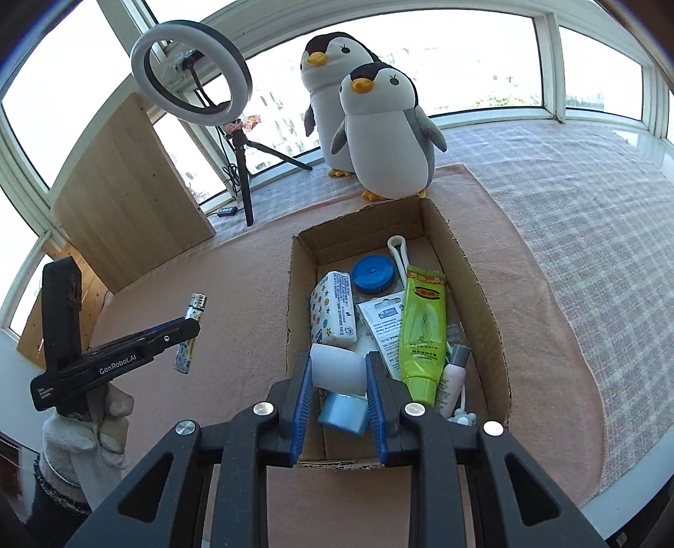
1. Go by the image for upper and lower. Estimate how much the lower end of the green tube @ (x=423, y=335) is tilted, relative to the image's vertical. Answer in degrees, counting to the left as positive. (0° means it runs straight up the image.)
4
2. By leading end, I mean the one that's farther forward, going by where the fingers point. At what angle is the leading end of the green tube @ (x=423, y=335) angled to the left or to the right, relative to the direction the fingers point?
To the right by 17 degrees.
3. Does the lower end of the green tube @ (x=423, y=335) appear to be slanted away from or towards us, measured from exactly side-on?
Towards us.
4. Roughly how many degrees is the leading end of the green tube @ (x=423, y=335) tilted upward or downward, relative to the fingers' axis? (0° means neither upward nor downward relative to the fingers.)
Upward by 29 degrees.
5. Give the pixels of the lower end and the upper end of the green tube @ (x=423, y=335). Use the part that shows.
(x=416, y=405) and (x=426, y=265)
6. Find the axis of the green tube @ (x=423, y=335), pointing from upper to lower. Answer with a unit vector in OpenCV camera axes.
(-0.27, 0.62, -0.74)
